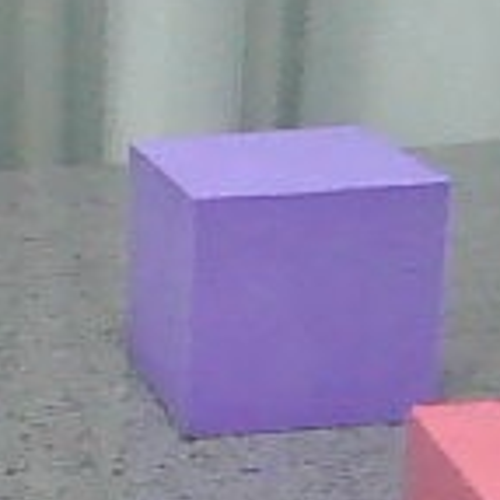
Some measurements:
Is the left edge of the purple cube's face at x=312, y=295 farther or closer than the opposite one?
closer
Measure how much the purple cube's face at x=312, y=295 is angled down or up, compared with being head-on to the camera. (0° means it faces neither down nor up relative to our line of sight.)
20 deg down
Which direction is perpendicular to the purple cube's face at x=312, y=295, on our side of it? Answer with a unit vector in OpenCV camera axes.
(0.29, 0.30, -0.91)
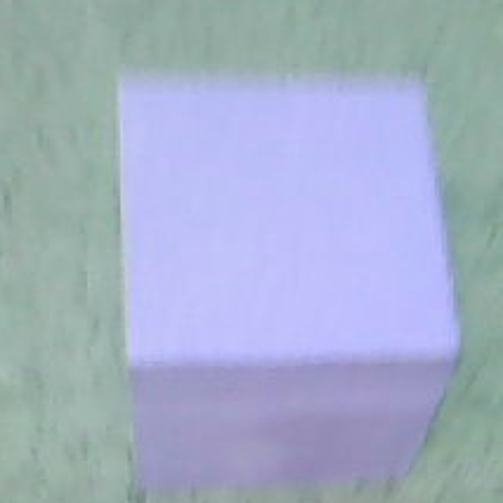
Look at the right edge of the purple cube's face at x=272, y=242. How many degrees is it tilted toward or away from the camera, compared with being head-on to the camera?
4 deg away
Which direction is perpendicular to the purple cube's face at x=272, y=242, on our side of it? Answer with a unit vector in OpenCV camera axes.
(0.04, -0.53, -0.85)
